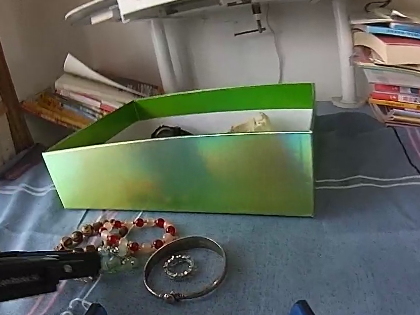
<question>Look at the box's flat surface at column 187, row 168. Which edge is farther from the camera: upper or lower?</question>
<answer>The lower edge.</answer>
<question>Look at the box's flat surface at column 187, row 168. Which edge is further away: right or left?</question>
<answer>The left edge.</answer>
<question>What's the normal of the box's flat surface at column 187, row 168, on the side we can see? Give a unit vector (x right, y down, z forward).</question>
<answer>[-0.30, 0.43, -0.85]</answer>
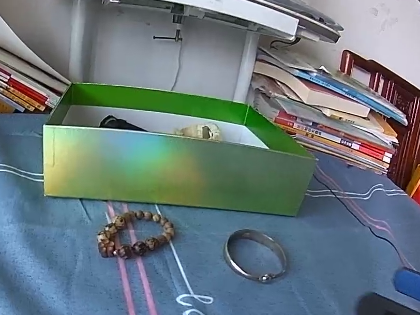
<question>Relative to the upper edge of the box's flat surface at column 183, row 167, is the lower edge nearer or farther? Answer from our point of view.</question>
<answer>Farther.</answer>
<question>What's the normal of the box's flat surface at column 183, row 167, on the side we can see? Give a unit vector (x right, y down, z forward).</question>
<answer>[0.25, 0.43, -0.87]</answer>
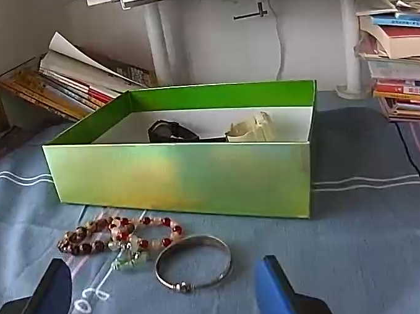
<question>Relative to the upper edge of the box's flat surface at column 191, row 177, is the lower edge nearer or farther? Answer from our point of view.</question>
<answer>Farther.</answer>
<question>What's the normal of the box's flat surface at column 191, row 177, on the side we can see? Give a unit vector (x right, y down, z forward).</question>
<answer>[-0.28, 0.45, -0.85]</answer>
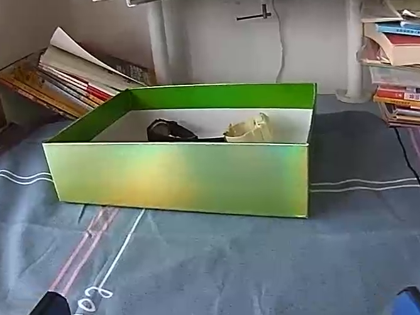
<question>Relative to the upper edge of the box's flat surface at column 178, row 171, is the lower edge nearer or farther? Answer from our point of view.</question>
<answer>Farther.</answer>
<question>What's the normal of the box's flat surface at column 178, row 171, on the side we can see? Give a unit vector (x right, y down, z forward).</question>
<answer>[-0.28, 0.45, -0.85]</answer>
